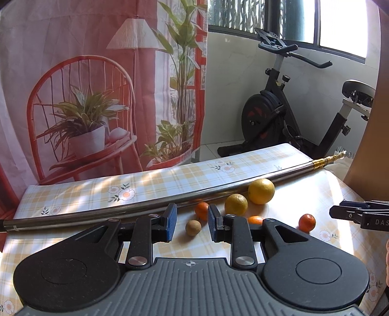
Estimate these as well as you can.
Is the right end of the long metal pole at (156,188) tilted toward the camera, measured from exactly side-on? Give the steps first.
Ends: right (315,152); left (0,213)
Axis, left to right (right, down, forward): (0.93, -0.16, 0.33)
Result: no

